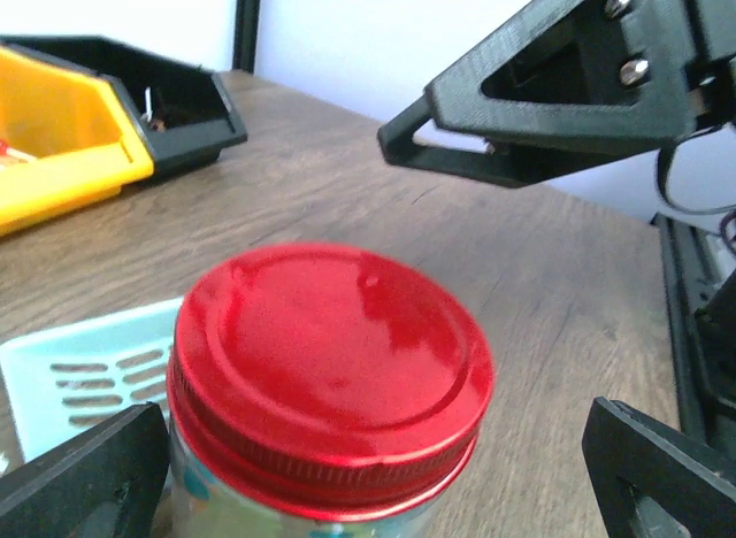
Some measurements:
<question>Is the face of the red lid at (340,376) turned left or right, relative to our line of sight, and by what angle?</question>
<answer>14 deg right.</answer>
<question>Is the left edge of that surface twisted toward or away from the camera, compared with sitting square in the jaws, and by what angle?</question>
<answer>14 deg toward the camera.</answer>
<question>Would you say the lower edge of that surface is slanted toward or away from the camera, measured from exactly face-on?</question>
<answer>Toward the camera.</answer>
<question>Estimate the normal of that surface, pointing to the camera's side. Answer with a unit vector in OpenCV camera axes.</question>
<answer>x=0.22, y=-0.79, z=-0.57</answer>
